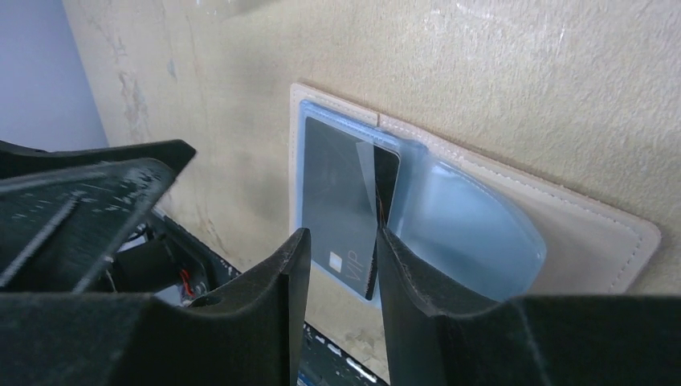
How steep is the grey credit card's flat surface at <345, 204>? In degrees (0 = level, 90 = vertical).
1 degree
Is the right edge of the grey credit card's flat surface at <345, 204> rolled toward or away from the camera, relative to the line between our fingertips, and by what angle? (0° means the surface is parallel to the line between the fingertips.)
toward the camera by 43 degrees
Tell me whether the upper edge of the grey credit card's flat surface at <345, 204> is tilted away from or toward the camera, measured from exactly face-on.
toward the camera
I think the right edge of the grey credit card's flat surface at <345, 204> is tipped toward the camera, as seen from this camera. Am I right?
yes
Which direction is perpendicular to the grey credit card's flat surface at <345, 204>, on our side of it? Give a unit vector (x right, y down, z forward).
[-0.69, 0.33, -0.64]
